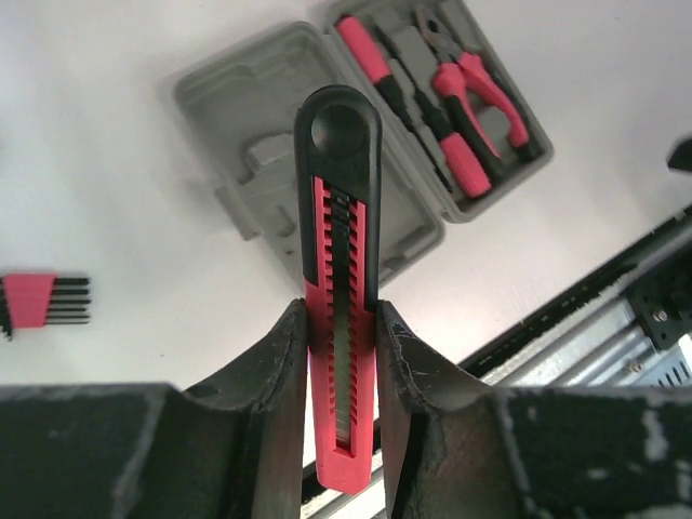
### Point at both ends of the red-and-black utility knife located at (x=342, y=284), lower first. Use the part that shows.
(x=344, y=493) and (x=339, y=85)

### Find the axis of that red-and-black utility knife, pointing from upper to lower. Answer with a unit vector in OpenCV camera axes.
(0.01, 0.90, 0.43)

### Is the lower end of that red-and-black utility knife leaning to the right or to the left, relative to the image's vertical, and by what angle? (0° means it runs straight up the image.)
right by 1 degree

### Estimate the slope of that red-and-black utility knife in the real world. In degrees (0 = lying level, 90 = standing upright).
29 degrees

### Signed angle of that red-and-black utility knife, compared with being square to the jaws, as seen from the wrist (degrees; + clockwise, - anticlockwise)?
0

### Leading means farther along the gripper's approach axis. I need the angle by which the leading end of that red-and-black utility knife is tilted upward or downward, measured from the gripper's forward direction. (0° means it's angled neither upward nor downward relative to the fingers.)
up by 65 degrees

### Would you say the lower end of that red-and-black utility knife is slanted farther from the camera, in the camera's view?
yes

